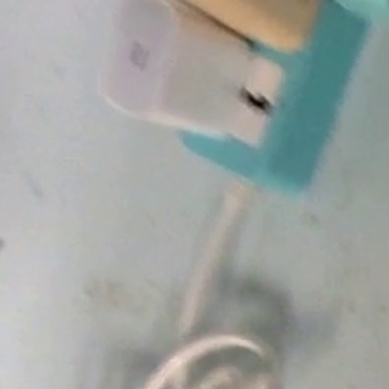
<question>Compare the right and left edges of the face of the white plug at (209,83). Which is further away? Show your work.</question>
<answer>Normal (right, down, forward): x=0.61, y=0.41, z=-0.68
Result: right</answer>
